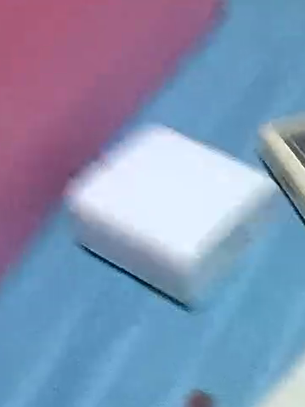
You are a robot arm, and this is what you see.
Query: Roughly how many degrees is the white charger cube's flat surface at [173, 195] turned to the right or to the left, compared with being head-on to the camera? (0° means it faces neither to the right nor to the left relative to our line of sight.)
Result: to the left by 1°
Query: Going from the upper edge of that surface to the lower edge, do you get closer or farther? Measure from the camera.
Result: closer
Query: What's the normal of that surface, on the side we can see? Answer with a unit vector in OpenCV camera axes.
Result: x=-0.04, y=-0.67, z=-0.74
